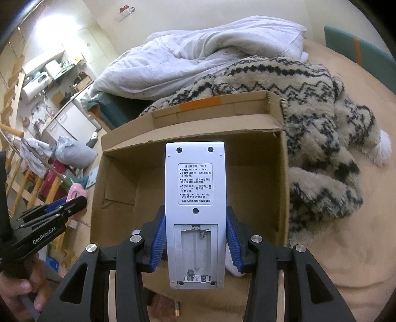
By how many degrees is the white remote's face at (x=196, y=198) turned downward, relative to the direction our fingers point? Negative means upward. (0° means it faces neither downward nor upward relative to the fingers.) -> -22
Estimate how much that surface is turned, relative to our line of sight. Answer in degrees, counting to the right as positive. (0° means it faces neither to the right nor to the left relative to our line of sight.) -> -3
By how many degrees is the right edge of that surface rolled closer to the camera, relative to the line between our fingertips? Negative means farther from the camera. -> 3
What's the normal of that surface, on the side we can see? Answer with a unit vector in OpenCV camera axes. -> x=-0.04, y=-0.20, z=-0.98
